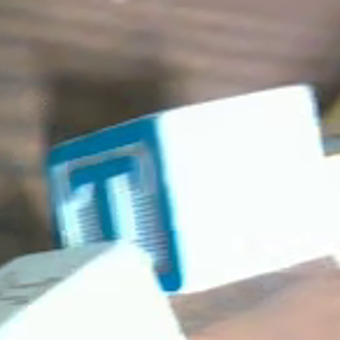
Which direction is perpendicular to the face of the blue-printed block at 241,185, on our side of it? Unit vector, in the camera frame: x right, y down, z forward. (0.71, -0.13, -0.69)
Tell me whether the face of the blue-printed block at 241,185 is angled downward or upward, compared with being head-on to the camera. upward
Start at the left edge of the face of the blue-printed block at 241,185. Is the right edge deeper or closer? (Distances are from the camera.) deeper
